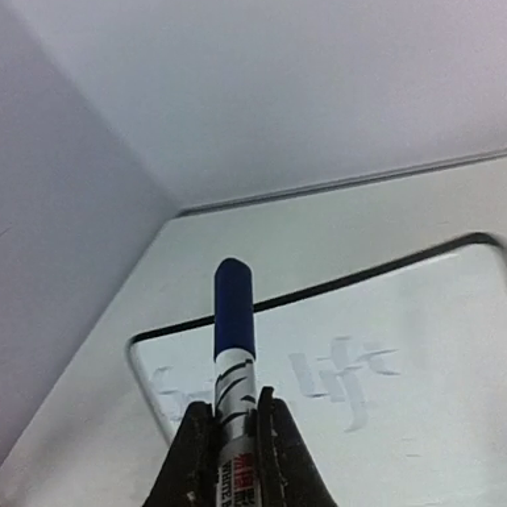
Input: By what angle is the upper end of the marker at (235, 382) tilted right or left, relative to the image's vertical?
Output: 0°
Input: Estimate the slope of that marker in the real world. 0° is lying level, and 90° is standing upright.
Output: 7°
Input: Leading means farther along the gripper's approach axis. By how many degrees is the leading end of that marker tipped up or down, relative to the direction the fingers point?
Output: 5° down
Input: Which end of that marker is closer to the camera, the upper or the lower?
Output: lower
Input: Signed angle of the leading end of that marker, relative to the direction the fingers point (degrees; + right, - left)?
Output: 0
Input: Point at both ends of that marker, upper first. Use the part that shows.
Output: (235, 258) and (236, 506)
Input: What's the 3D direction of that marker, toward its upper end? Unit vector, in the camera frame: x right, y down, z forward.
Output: (-0.04, -0.48, 0.87)
